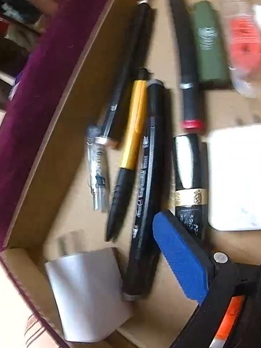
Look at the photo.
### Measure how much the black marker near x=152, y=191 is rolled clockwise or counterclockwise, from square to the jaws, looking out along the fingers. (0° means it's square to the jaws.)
CW by 11°

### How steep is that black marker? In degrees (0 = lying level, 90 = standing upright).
2°

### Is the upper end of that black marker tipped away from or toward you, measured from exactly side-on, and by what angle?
away by 6°

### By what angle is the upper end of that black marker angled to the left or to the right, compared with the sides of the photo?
right by 7°

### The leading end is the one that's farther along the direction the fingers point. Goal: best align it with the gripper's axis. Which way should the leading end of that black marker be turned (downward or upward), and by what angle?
turn it down by 63°

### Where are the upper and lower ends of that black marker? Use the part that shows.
x=158, y=79 and x=129, y=300

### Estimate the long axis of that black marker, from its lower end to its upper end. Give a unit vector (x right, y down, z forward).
(0.12, -0.98, 0.15)

